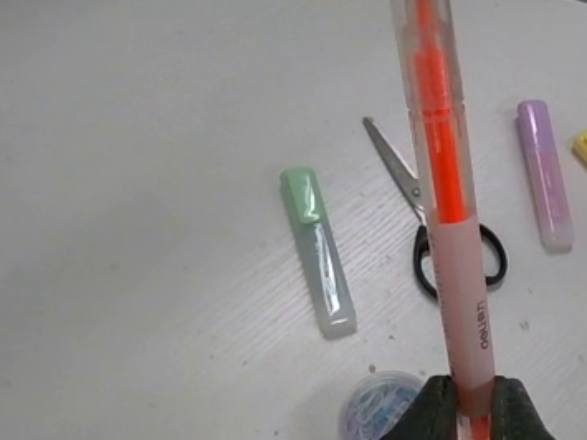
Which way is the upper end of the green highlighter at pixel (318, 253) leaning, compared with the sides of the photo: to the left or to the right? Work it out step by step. Ends: upper (294, 167); lower (342, 336)
Result: Left.
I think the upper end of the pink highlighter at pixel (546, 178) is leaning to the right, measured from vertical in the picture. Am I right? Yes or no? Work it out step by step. Ends: upper (529, 100); lower (561, 253)
Result: No.
